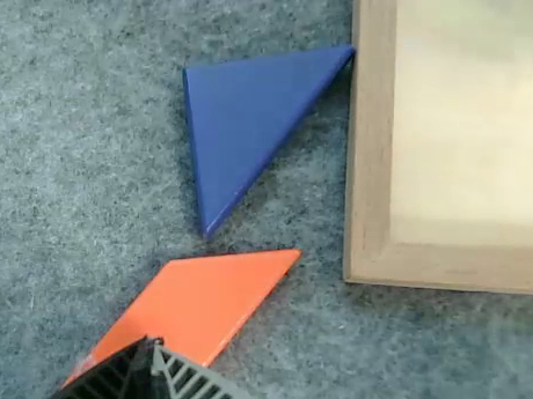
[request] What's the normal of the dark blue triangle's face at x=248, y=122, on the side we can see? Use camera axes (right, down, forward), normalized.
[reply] x=0.06, y=-0.28, z=-0.96
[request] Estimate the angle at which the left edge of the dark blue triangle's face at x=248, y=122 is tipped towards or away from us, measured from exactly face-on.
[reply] towards us by 1 degree
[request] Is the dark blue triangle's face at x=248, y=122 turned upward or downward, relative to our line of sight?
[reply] upward
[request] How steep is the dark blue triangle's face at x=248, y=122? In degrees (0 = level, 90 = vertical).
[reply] 1 degree
